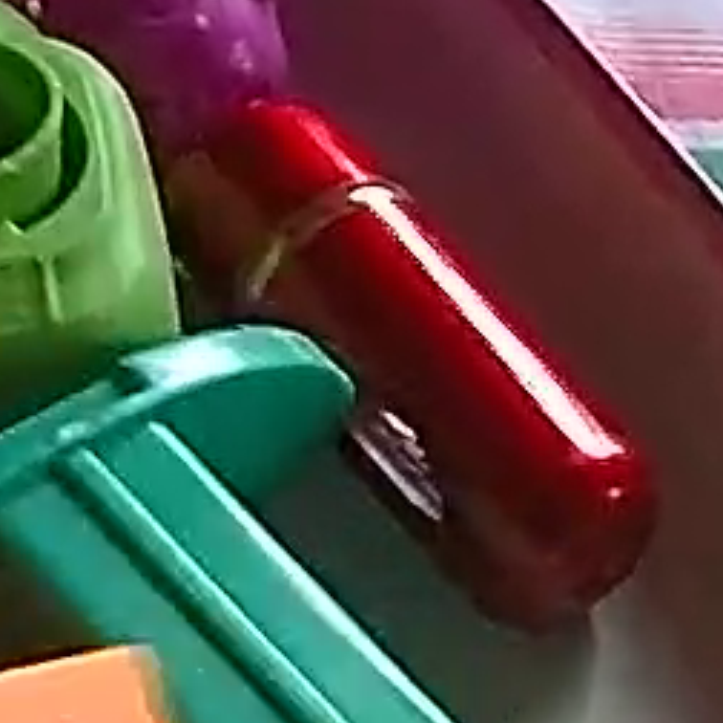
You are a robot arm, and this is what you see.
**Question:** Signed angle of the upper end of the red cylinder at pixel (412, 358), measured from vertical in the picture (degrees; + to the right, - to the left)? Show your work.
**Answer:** Ends: upper (219, 122); lower (602, 597)
Result: -39

